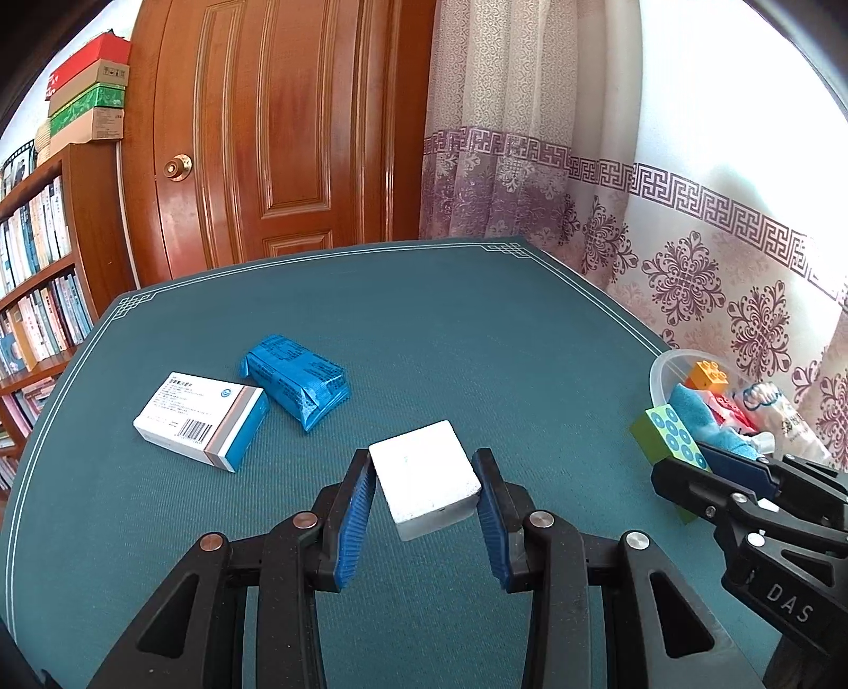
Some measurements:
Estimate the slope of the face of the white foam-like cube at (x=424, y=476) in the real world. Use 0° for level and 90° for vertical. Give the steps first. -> Normal (right, down, forward): [0.01, -0.70, -0.72]
Up: [0.06, -0.81, -0.58]
Result: 10 deg
